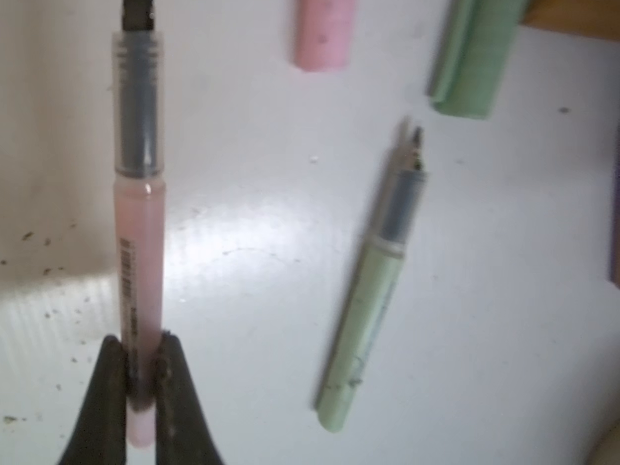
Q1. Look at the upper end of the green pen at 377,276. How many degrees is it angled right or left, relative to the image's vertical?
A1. 19 degrees right

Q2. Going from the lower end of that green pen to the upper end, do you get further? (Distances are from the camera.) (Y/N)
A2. N

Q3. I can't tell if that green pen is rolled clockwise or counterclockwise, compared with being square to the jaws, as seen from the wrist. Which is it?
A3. Clockwise

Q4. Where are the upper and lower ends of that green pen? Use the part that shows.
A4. 427,129 and 325,429

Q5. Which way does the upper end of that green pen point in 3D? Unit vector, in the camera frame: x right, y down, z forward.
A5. x=0.28, y=-0.92, z=-0.28

